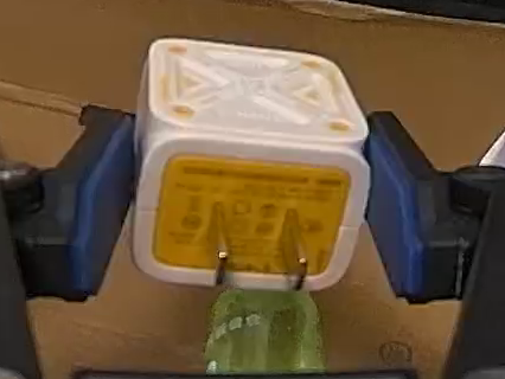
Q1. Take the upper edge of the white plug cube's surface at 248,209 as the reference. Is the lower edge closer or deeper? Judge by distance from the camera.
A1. Deeper

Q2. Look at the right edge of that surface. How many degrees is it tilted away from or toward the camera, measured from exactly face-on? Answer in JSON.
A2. {"direction": "away", "degrees": 7}

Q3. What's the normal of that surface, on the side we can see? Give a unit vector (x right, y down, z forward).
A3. (0.12, 0.43, -0.89)

